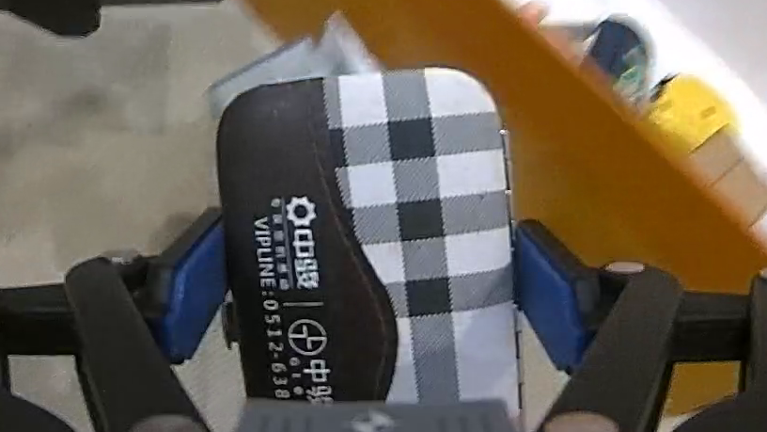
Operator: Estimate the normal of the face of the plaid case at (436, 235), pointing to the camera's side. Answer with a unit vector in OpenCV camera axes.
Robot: [0.00, 0.08, -1.00]
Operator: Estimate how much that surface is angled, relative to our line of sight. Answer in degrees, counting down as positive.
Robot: 6
